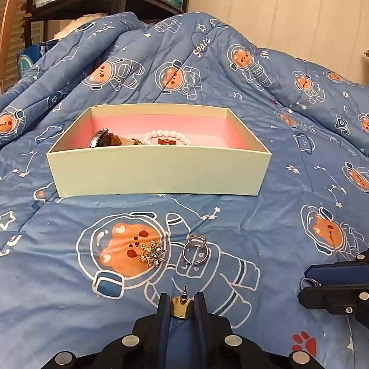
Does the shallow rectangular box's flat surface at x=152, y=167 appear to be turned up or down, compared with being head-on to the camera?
down
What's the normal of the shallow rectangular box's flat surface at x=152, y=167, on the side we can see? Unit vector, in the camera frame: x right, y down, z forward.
[0.11, 0.57, -0.82]
